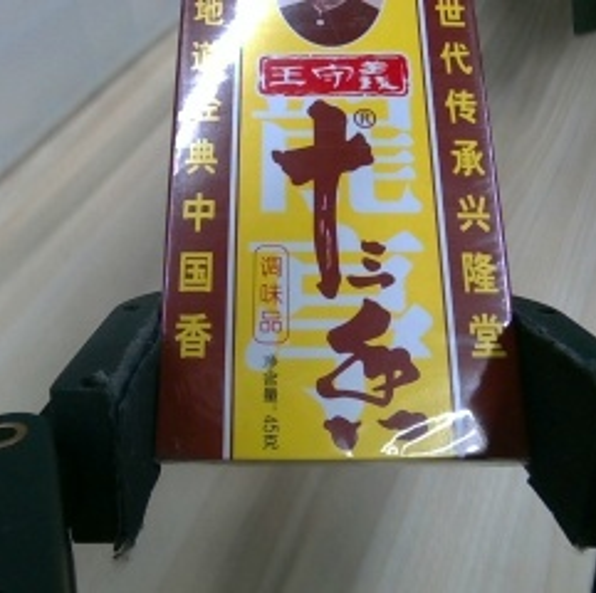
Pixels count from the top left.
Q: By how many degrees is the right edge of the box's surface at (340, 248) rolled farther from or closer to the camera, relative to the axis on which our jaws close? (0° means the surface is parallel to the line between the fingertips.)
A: 0 deg
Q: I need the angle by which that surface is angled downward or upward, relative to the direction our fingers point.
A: 33 deg up
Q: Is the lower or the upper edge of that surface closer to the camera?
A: lower
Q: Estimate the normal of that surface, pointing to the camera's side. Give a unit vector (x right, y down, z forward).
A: (0.02, -0.28, -0.96)
